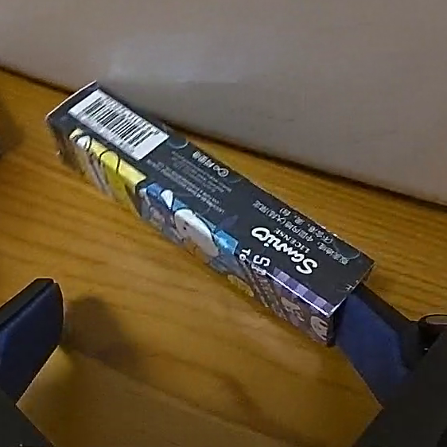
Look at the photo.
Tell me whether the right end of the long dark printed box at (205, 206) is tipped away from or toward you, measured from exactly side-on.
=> toward
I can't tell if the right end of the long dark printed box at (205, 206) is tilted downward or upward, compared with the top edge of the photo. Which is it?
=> down
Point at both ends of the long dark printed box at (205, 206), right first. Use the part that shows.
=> (354, 309) and (58, 101)
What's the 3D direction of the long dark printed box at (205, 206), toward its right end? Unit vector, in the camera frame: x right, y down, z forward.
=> [0.76, 0.53, -0.38]
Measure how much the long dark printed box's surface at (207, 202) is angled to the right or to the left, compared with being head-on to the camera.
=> 4 deg left
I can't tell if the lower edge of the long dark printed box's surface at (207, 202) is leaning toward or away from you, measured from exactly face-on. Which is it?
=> toward
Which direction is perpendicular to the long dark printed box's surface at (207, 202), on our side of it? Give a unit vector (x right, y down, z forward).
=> [-0.03, -0.55, -0.84]
